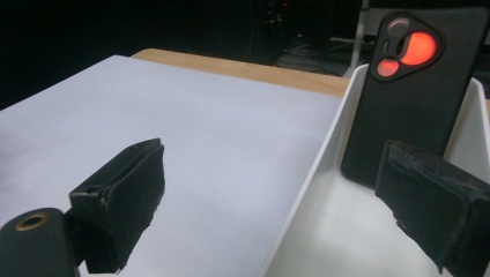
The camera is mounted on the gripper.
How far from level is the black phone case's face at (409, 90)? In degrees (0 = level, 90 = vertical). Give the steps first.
Normal (right, down, forward): (-0.53, 0.07, -0.84)
Up: (-0.10, -0.74, -0.66)
Result: 56°

